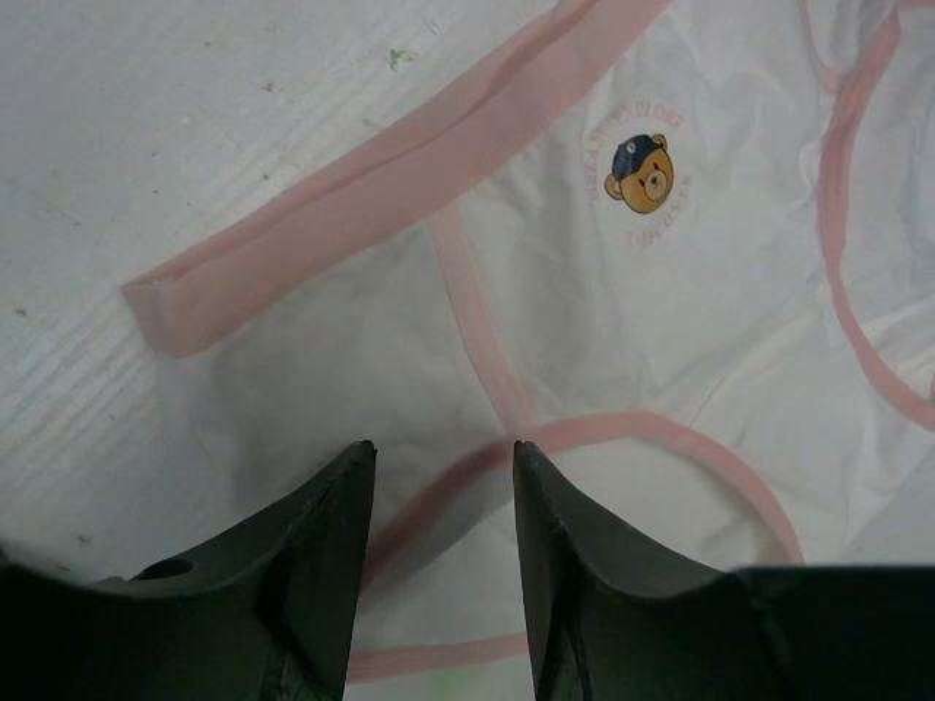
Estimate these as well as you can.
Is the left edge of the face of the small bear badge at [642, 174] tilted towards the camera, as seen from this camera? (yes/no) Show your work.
Normal (right, down, forward): (0.31, 0.13, -0.94)
Result: yes
